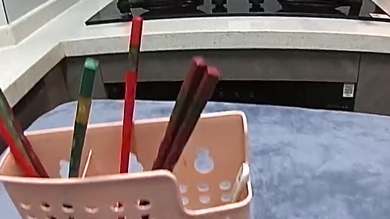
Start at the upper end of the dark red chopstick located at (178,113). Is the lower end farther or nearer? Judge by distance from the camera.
farther

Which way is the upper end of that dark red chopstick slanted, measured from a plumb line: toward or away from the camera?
toward

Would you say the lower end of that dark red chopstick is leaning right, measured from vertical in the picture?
no

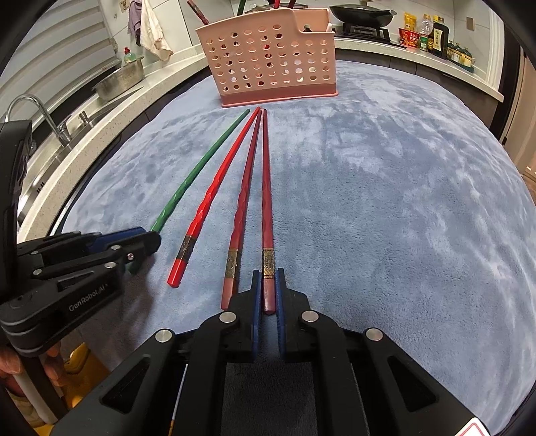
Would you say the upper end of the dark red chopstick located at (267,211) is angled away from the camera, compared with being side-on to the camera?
yes

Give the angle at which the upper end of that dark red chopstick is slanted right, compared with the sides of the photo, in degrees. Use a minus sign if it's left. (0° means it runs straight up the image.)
-1

